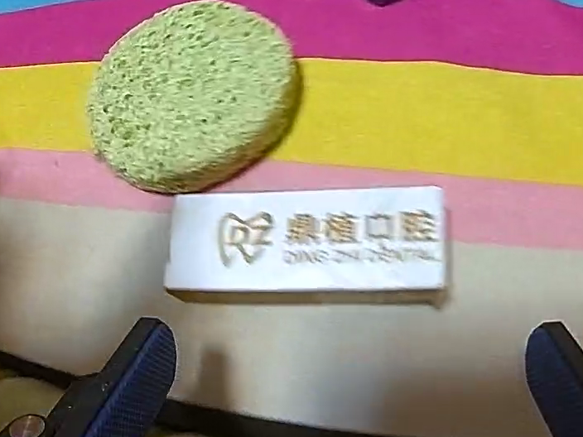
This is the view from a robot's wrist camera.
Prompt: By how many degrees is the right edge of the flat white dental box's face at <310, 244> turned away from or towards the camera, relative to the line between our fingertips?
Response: towards the camera by 5 deg

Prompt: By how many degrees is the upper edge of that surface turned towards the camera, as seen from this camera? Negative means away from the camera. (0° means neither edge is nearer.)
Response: -18

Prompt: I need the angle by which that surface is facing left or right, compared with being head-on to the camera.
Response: left by 9 deg

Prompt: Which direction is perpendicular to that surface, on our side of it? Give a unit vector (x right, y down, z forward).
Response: (-0.18, -0.36, -0.92)

